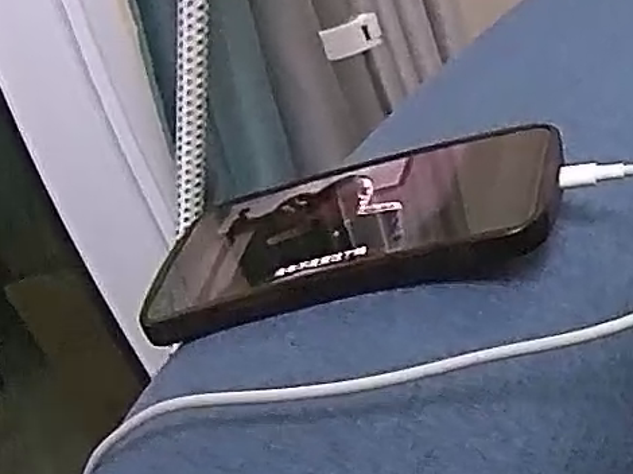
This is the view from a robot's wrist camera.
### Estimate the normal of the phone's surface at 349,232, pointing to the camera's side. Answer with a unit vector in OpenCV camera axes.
x=-0.38, y=-0.80, z=-0.46

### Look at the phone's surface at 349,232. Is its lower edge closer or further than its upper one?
closer

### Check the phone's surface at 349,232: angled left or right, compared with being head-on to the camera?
left

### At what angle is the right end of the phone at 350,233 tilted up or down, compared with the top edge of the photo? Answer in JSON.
{"direction": "up", "degrees": 15}

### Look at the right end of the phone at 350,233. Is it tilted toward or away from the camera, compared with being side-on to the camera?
toward

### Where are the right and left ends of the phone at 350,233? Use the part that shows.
569,182 and 137,299

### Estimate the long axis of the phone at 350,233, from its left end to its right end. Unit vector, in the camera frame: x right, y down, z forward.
x=0.90, y=-0.20, z=-0.38

